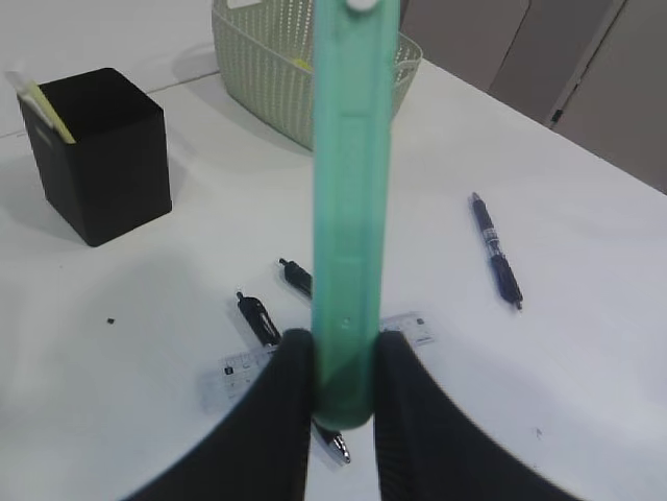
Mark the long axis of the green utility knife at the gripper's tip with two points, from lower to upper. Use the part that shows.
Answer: column 347, row 429 and column 352, row 0
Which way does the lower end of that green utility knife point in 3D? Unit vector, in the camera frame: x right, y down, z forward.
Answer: [0.00, 0.94, 0.34]
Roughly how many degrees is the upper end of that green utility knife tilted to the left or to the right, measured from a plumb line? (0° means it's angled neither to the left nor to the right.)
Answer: Left by 16 deg
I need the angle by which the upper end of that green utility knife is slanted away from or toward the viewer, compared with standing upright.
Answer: Away by 26 deg
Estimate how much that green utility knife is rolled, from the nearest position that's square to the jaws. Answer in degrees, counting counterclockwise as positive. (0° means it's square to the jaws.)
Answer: 0
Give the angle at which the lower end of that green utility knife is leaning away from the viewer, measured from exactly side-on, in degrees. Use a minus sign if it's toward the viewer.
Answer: 19
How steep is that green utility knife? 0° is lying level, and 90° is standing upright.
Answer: 61 deg
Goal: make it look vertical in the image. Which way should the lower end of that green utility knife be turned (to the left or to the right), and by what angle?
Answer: Turn it right by 1 deg
